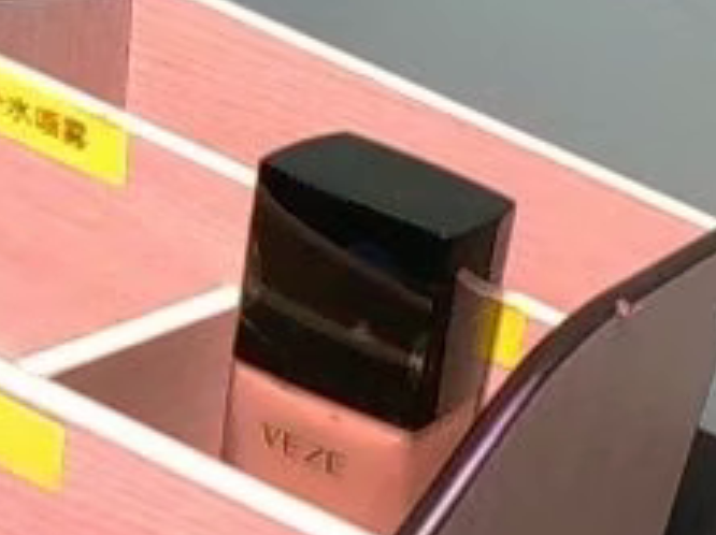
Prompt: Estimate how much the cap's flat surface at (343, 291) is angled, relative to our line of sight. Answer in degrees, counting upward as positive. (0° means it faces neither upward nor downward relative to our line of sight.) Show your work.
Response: Normal (right, down, forward): [-0.50, 0.29, -0.82]
Result: -21

